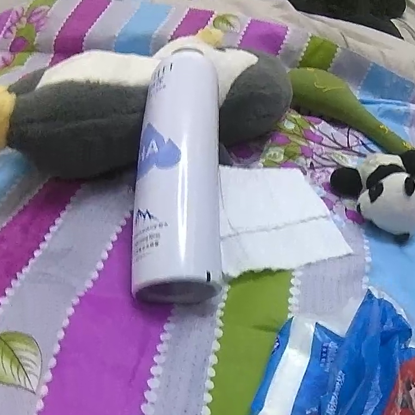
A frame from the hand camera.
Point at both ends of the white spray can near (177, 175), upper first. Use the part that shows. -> (186, 48) and (178, 305)
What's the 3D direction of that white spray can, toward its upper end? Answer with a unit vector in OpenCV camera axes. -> [-0.04, -0.87, 0.49]
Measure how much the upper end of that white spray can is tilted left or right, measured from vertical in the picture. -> 2 degrees right
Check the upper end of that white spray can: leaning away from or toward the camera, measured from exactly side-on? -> away
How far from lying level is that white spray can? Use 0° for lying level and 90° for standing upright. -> 25 degrees
